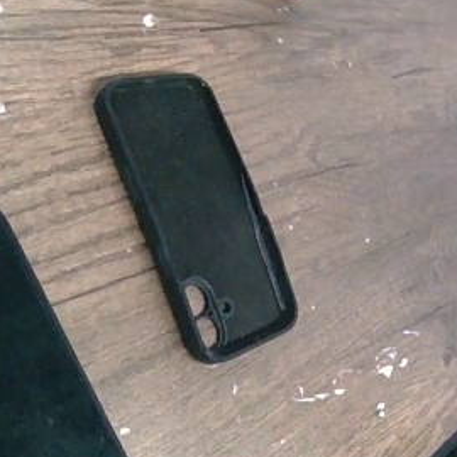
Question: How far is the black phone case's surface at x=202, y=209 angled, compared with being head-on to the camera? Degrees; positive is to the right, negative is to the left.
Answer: 40

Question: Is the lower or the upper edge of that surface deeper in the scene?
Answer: the upper edge

